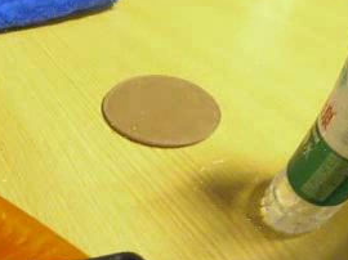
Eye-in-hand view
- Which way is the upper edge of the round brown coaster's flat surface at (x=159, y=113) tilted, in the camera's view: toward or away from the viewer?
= Away from the viewer
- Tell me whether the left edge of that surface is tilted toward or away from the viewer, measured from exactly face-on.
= Toward the viewer
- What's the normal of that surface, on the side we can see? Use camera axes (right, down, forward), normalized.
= (0.22, -0.75, -0.62)
